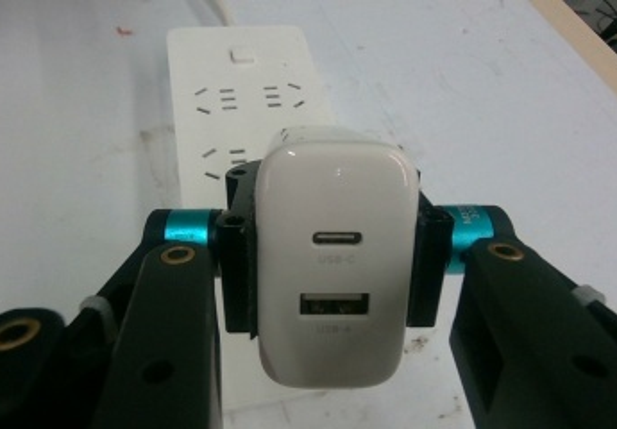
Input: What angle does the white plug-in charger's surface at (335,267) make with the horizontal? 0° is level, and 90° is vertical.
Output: 41°
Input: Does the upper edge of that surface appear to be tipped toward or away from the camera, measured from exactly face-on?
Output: Toward the camera
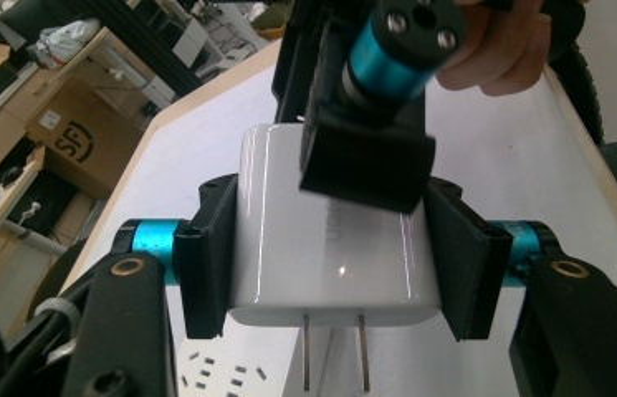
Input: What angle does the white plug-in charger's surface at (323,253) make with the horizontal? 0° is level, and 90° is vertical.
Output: 35°
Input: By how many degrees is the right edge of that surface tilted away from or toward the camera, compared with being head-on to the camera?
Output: Away from the camera by 4°
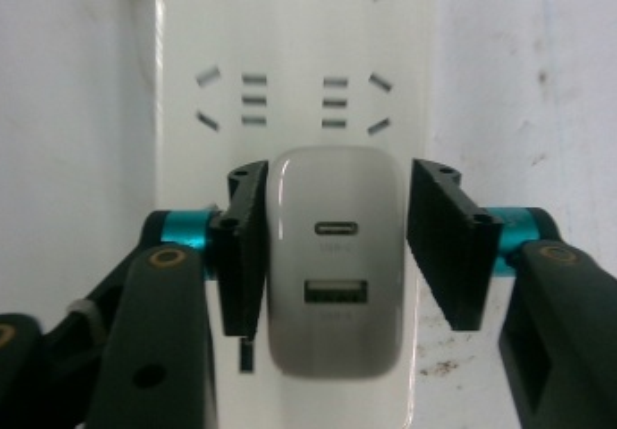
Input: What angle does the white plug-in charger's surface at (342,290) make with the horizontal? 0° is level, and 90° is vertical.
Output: 7°
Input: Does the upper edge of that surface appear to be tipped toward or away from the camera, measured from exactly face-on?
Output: Toward the camera
